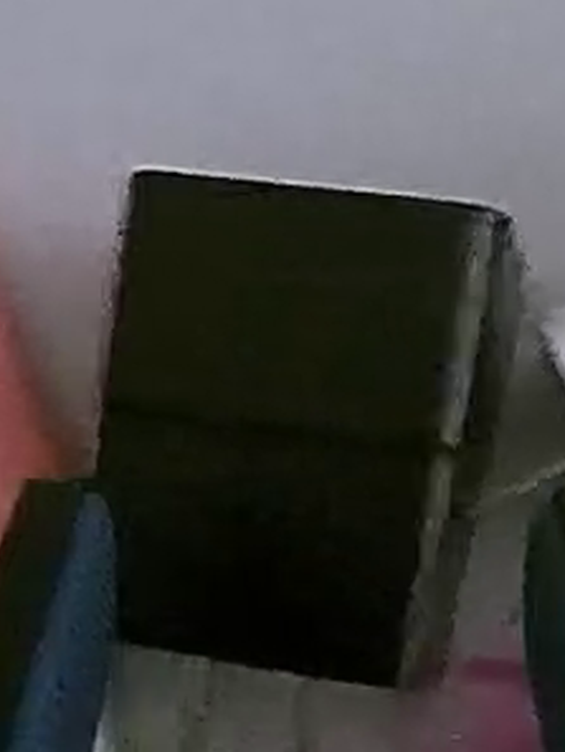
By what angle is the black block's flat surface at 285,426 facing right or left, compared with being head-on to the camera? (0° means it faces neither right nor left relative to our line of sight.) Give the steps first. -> Normal (right, down, forward): [-0.22, -0.07, -0.97]
Result: Left by 12°
